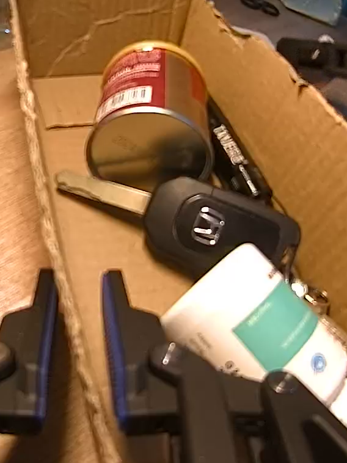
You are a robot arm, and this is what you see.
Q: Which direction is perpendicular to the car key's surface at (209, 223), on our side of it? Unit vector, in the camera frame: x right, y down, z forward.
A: [-0.03, -0.10, -0.99]
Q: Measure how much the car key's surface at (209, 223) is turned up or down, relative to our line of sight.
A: 7° up
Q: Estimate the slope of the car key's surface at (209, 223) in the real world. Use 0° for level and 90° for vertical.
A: 37°
